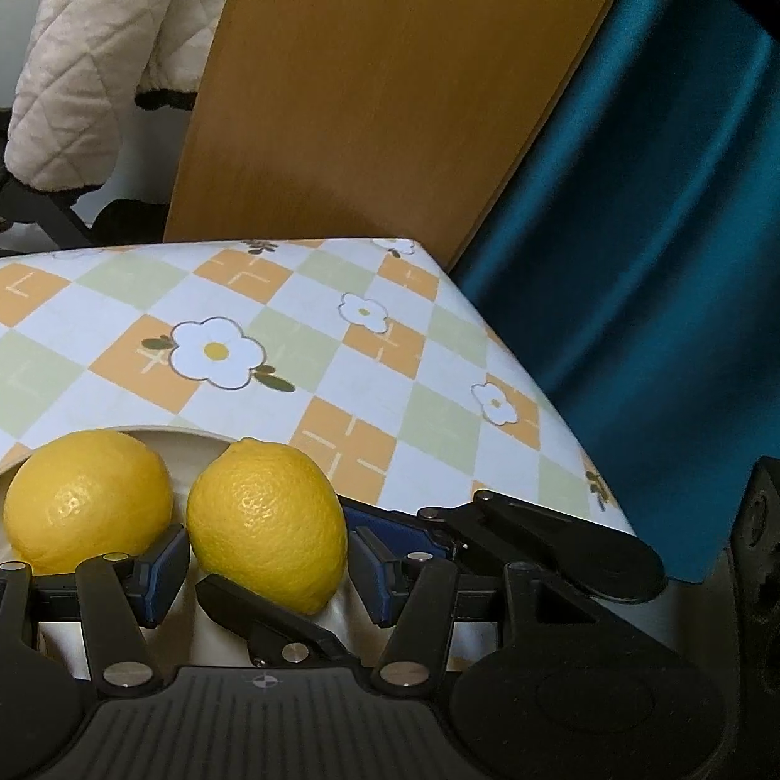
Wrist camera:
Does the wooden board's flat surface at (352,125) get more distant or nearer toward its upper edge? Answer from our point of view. nearer
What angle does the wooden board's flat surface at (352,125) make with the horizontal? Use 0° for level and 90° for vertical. 89°
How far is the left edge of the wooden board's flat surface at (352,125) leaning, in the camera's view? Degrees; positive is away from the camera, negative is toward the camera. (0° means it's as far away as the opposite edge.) -4
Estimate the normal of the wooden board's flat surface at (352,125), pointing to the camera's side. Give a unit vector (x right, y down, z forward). [0.08, 0.75, -0.66]
